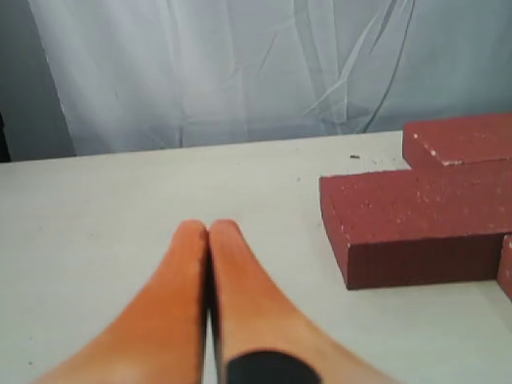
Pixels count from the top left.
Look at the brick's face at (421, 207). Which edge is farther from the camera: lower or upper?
The upper edge
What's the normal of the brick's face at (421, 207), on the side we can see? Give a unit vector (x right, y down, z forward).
[-0.07, -0.86, -0.50]
